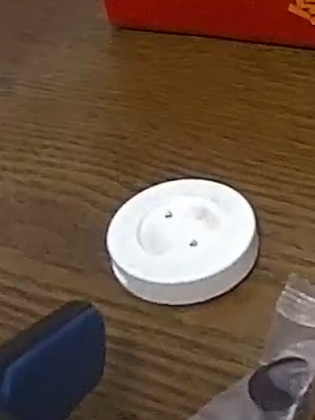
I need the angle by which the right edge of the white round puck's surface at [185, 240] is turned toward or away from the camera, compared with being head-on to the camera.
toward the camera by 13°
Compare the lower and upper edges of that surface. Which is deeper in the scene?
the upper edge
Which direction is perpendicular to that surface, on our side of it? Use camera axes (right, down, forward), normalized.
x=-0.18, y=-0.73, z=-0.66
